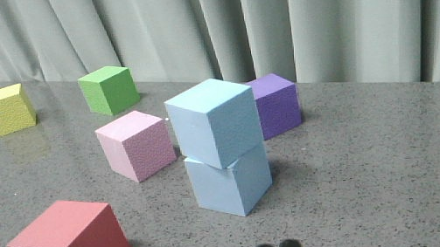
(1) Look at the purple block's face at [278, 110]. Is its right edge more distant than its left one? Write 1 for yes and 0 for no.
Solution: 1
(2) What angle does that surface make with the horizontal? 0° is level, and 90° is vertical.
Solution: 89 degrees.
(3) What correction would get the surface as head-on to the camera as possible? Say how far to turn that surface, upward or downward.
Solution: Turn it up by 19 degrees.
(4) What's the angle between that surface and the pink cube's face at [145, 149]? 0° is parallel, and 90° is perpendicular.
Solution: 18 degrees.
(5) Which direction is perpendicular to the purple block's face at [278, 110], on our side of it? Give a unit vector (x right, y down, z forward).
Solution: x=0.41, y=0.31, z=-0.86
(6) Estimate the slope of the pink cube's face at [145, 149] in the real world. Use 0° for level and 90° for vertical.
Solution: 90 degrees.
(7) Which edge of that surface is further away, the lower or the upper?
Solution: Lower.
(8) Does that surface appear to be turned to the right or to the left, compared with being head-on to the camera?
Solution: Right.
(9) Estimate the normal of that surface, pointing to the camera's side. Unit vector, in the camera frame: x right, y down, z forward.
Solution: x=0.67, y=0.18, z=-0.72
